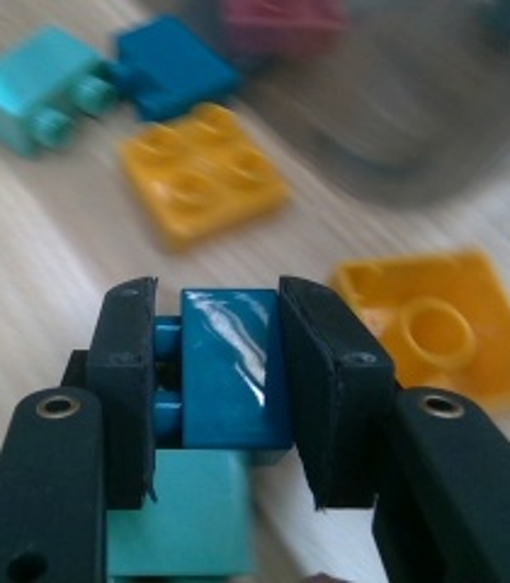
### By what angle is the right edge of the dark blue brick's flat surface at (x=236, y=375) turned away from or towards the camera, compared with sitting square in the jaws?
6° away

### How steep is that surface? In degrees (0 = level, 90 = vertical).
4°

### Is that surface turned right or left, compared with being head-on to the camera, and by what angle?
13° right

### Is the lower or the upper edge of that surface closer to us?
lower

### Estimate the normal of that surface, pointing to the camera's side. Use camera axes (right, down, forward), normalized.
x=0.24, y=-0.52, z=-0.82

